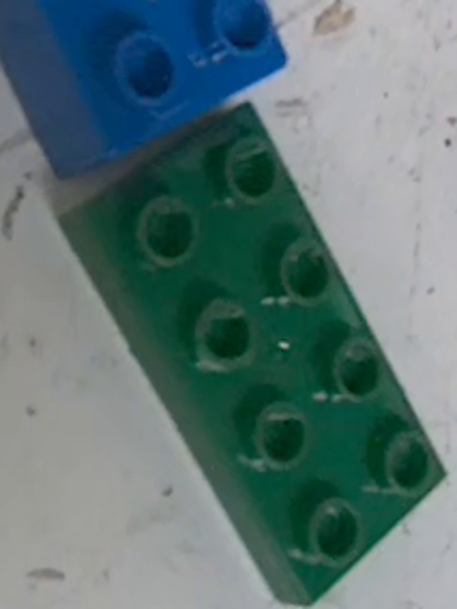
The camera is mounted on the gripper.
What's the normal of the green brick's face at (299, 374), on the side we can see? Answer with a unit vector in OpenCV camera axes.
x=0.45, y=-0.05, z=-0.89
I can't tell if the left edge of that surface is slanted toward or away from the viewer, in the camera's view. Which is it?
Toward the viewer
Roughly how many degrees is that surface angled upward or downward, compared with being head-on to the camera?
Upward by 1°
